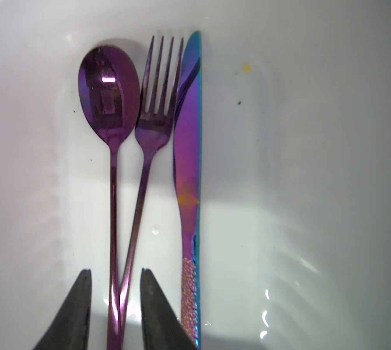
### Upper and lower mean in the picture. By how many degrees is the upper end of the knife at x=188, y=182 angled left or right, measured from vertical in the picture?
0 degrees

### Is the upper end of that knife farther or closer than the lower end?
Closer

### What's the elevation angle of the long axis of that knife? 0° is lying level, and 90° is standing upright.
1 degree

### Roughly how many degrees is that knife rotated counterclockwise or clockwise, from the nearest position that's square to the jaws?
Counterclockwise by 2 degrees

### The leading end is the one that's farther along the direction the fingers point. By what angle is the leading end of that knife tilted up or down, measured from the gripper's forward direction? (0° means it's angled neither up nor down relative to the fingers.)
Up by 68 degrees

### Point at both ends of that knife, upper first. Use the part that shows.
x=187, y=33 and x=189, y=345

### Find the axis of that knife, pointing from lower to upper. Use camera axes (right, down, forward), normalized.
x=0.00, y=-0.99, z=-0.13

